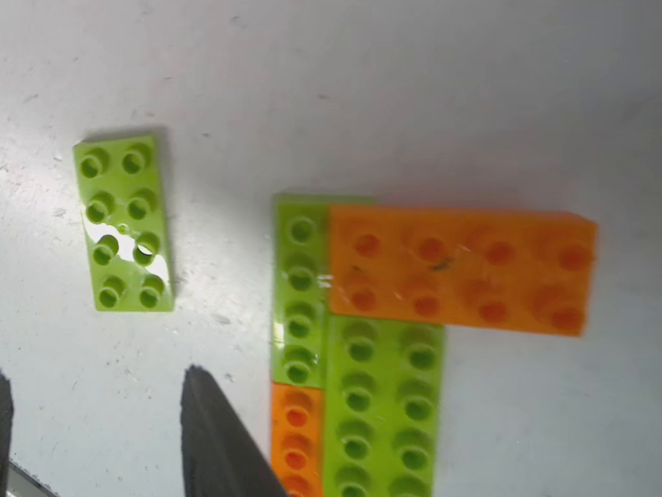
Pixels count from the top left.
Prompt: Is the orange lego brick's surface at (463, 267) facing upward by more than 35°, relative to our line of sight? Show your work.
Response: Normal (right, down, forward): [0.33, 0.33, -0.88]
Result: No

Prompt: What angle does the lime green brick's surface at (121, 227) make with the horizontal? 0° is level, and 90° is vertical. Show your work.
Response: Normal (right, down, forward): [0.24, 0.38, -0.89]
Up: [0.25, 0.36, -0.90]
Result: 1°

